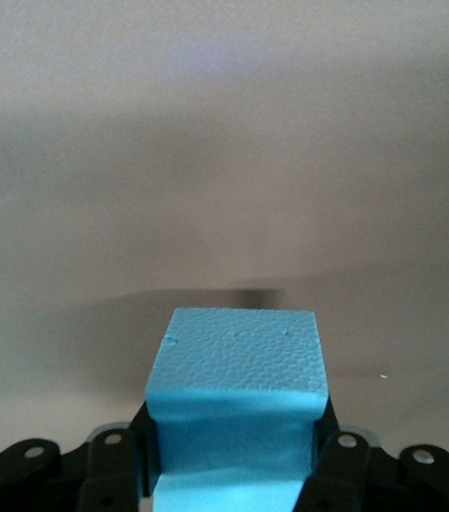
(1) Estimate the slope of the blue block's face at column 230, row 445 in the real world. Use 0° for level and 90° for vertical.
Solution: 10 degrees
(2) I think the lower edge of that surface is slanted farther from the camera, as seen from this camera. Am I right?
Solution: yes
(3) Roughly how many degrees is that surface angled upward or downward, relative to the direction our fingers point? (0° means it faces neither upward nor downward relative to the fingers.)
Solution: downward by 16 degrees
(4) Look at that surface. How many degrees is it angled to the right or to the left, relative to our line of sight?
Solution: to the left by 3 degrees
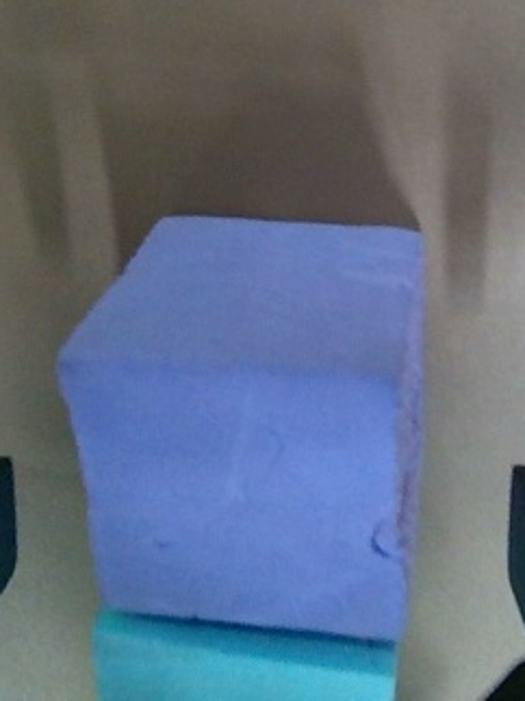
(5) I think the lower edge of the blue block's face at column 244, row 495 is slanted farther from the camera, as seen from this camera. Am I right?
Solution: yes
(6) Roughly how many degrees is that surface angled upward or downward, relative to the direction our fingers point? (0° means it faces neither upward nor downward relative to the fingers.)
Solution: downward by 19 degrees
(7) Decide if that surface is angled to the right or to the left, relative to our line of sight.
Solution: to the left
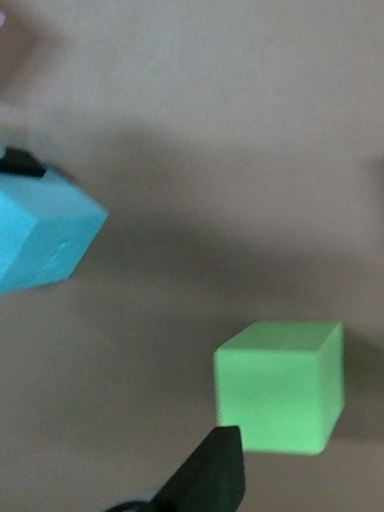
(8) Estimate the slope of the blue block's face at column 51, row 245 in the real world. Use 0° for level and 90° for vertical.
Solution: 86 degrees
